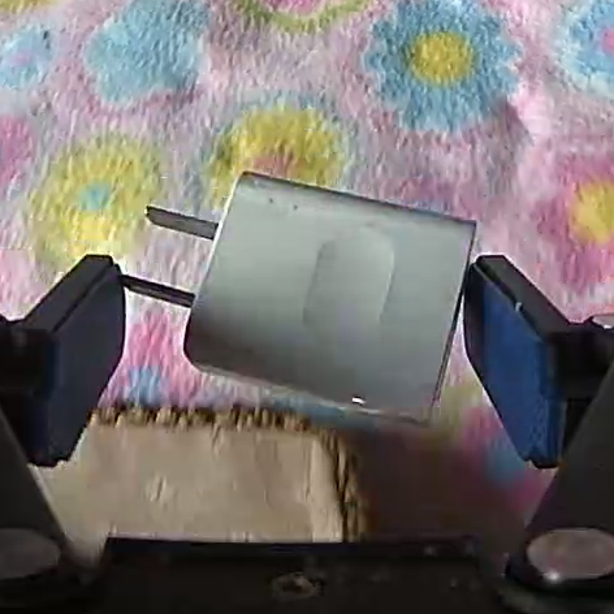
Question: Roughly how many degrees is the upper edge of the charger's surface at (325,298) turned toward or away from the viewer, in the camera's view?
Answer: away by 7 degrees

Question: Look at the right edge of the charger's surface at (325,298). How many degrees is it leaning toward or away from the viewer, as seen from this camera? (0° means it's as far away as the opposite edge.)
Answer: toward by 7 degrees

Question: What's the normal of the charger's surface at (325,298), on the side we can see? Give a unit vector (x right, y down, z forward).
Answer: x=-0.14, y=-0.12, z=-0.98

